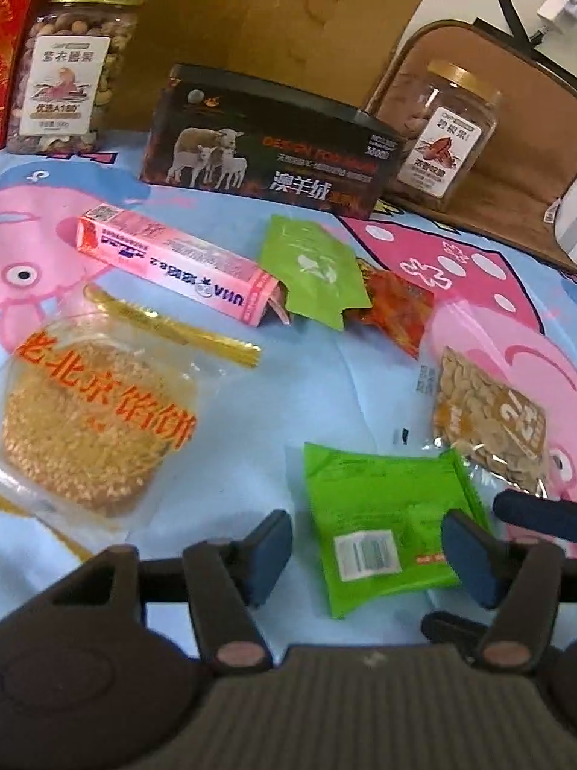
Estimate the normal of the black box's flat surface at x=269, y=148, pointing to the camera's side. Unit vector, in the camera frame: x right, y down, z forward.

(0.25, 0.71, -0.65)

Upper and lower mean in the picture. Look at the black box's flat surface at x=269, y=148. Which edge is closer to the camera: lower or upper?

upper

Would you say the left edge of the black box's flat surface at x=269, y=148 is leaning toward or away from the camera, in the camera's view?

toward

